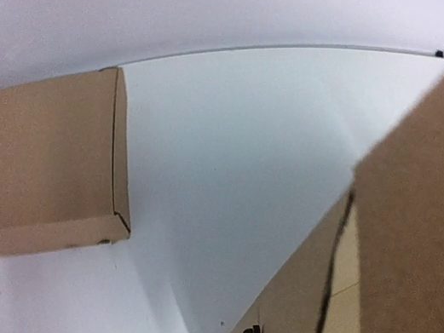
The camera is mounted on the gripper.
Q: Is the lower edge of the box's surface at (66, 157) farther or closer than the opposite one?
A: Closer
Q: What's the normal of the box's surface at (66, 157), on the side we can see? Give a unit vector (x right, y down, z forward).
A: [0.13, -0.47, -0.87]
